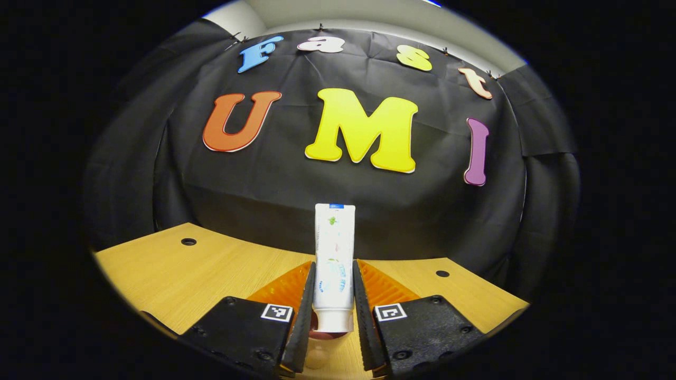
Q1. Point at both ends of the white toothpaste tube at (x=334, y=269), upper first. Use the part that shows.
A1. (x=335, y=204) and (x=332, y=332)

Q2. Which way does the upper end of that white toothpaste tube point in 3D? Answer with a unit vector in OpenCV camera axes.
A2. [0.01, -0.85, 0.53]

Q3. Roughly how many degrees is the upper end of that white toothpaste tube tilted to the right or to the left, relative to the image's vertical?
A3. right by 1 degree

